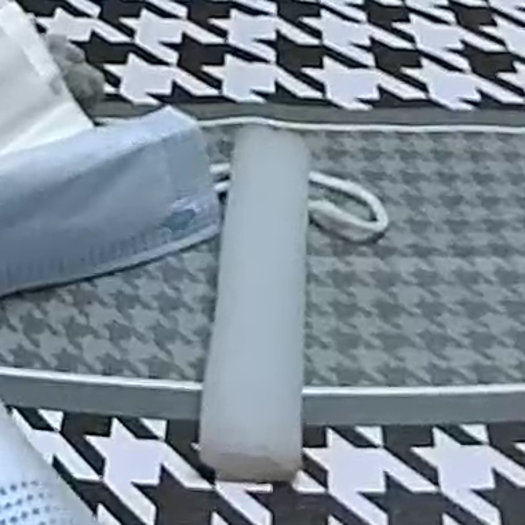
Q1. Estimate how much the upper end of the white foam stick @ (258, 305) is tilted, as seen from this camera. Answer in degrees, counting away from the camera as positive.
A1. 41

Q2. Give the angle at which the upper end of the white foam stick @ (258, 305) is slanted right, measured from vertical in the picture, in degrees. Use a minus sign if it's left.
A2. 4

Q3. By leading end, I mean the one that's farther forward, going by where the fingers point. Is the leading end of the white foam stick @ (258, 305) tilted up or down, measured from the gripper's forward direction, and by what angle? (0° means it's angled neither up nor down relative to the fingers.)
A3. 21 degrees up.

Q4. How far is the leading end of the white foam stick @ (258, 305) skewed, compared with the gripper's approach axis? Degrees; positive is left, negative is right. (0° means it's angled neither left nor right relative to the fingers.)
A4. -3

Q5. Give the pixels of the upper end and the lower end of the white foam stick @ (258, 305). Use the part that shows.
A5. (270, 127) and (245, 481)

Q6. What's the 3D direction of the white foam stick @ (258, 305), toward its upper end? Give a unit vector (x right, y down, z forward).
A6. (0.05, -0.75, 0.66)

